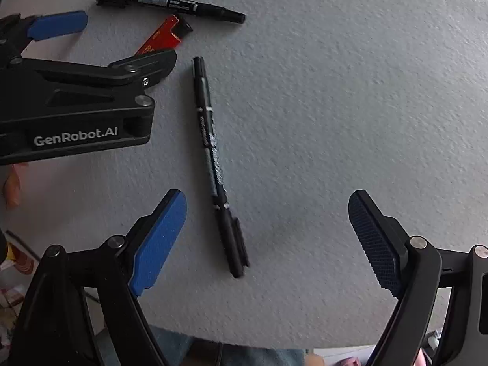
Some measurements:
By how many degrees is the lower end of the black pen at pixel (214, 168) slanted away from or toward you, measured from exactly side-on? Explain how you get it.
Ends: lower (241, 277); upper (196, 56)
Axis, upper to lower (right, down, forward): x=0.19, y=0.96, z=0.19
Result: 8 deg away
